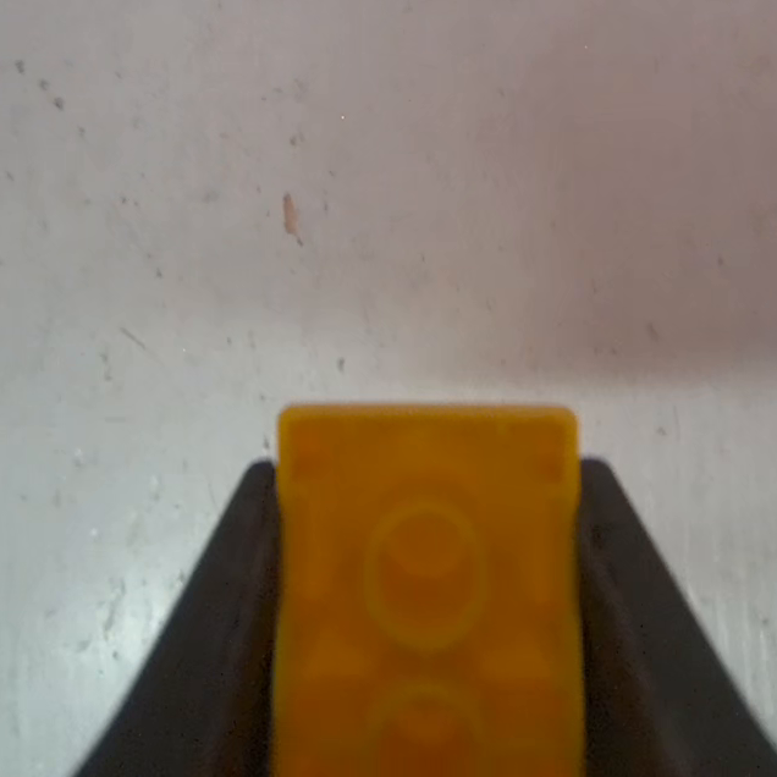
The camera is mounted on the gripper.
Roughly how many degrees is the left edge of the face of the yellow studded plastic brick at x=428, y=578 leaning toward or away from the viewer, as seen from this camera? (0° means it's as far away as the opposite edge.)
Toward the viewer by 4°
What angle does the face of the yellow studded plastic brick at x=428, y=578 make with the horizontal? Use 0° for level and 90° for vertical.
16°
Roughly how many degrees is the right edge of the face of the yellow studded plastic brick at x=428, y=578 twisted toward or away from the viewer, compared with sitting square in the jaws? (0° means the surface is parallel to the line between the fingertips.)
Away from the viewer by 2°
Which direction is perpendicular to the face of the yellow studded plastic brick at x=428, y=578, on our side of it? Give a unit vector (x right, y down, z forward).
x=0.03, y=0.07, z=-1.00
